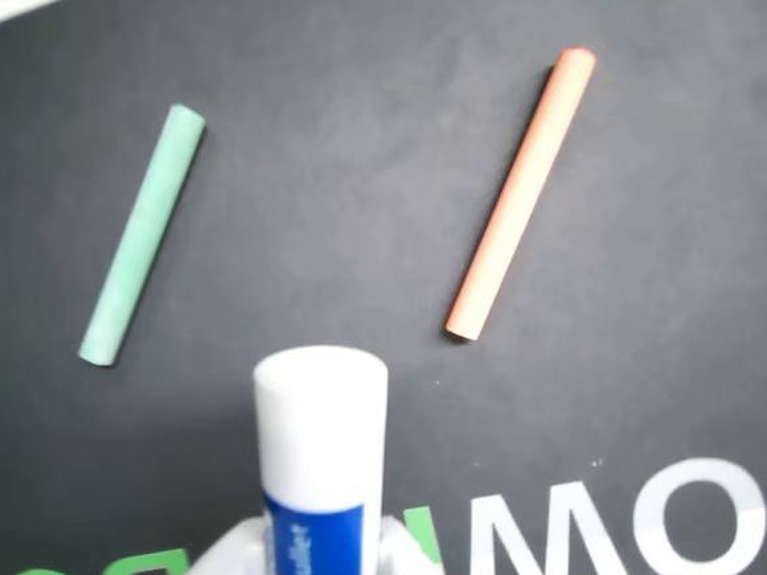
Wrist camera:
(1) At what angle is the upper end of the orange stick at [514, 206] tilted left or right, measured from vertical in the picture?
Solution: 23° right.
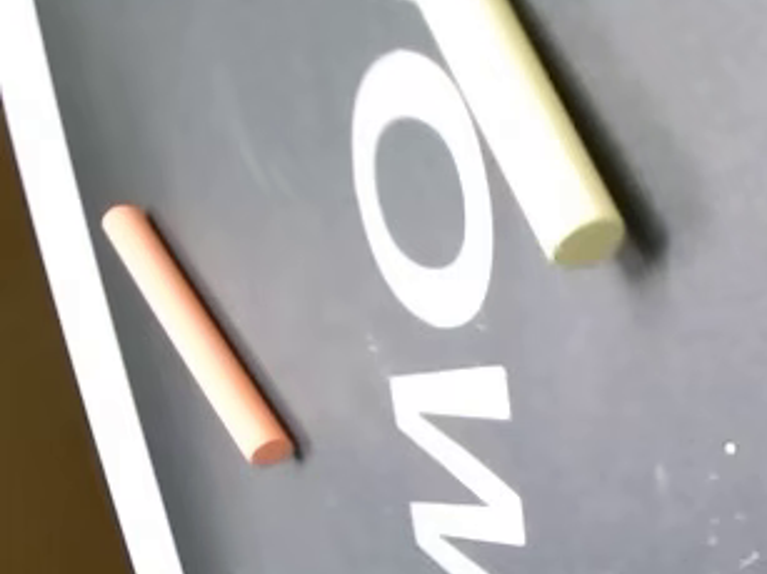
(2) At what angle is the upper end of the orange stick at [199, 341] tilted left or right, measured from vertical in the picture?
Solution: 32° left.
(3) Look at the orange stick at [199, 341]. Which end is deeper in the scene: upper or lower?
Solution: Upper.
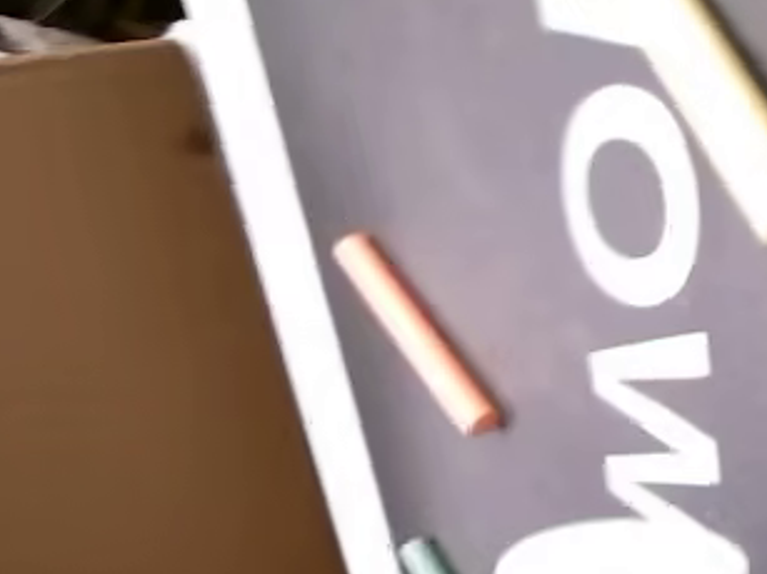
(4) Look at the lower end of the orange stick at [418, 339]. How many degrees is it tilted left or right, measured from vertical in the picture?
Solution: 36° right.
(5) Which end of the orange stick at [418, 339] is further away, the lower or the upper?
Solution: Upper.
